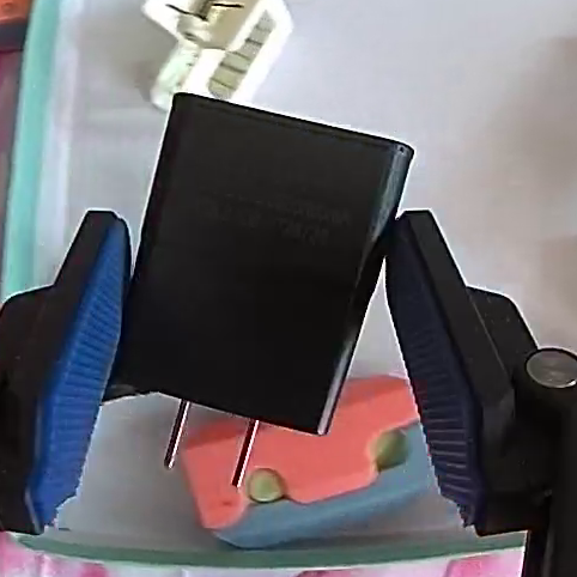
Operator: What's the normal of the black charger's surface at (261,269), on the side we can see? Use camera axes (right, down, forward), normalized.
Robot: (-0.09, 0.08, -0.99)
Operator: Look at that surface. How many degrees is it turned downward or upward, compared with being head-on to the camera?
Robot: 3 deg down
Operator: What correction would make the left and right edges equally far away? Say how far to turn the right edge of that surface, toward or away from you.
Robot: Turn it 7 deg away from me
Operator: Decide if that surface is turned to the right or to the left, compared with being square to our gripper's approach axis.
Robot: Left
